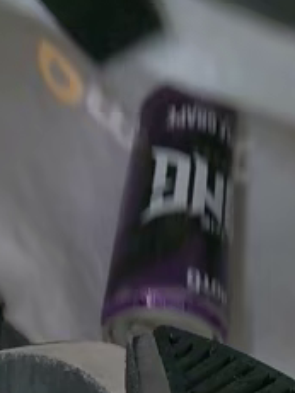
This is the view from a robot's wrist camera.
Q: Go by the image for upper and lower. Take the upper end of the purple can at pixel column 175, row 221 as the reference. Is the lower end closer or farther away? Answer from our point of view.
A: Closer.
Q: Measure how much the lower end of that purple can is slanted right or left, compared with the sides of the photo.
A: 5 deg left.
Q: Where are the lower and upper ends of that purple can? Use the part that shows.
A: column 165, row 348 and column 187, row 88
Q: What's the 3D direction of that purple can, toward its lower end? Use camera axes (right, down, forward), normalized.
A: x=-0.08, y=0.73, z=-0.68
